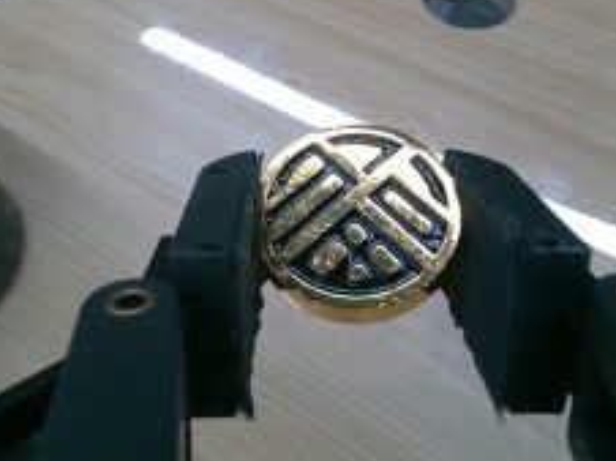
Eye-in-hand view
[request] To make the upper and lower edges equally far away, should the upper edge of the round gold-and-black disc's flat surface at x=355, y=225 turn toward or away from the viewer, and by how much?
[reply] Turn it toward the viewer by 20°.
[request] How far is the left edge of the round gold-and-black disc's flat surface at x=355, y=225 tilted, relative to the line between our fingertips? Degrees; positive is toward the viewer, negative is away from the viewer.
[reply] -7
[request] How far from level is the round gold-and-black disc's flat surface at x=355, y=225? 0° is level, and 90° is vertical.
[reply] 9°.
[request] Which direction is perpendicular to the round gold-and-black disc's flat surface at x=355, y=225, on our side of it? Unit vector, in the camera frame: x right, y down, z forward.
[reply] [-0.10, -0.33, -0.94]
